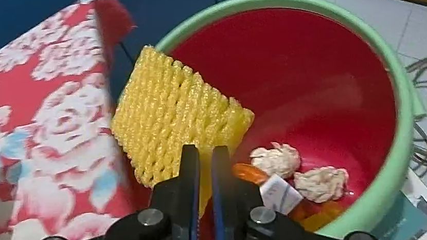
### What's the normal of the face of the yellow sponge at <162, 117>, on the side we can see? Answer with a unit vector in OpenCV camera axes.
x=-0.58, y=-0.25, z=-0.77

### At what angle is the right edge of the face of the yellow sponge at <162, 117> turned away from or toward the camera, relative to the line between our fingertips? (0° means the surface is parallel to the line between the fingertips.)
Toward the camera by 38 degrees.

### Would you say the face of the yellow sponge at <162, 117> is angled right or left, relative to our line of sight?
Left.

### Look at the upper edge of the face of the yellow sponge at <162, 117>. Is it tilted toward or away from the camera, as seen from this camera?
Away from the camera.

